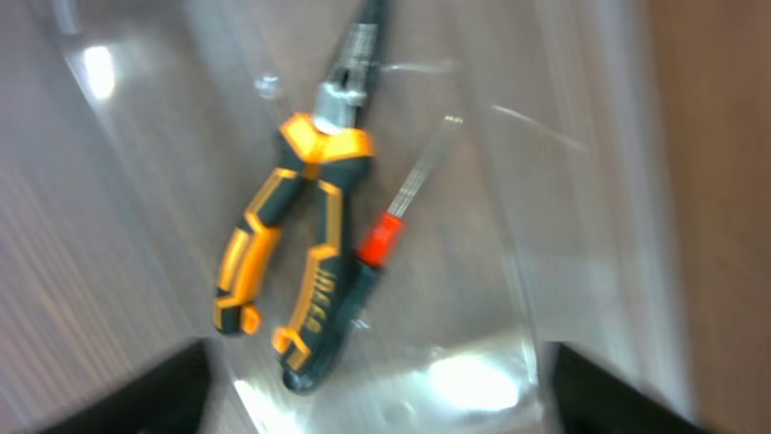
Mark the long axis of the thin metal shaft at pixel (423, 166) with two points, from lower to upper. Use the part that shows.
(392, 215) and (456, 115)

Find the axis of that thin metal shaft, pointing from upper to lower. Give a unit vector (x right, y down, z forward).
x=-0.52, y=0.82, z=0.25

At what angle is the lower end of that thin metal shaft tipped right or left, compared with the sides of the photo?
32° left

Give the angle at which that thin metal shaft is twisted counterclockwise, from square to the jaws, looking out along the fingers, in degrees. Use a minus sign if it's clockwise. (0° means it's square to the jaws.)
-31

